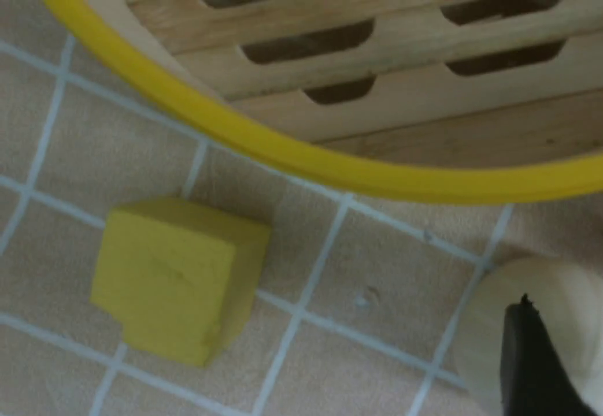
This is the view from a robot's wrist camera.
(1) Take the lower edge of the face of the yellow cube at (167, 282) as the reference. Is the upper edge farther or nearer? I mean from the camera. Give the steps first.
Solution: Normal (right, down, forward): x=-0.24, y=0.11, z=-0.96
Result: nearer
